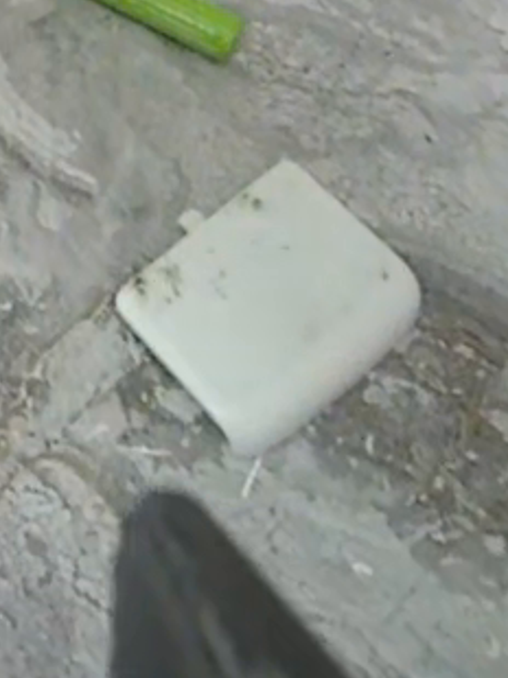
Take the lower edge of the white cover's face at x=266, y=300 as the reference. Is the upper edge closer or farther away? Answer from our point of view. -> farther away
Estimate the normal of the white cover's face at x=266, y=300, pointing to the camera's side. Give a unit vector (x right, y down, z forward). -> x=0.11, y=-0.41, z=-0.90
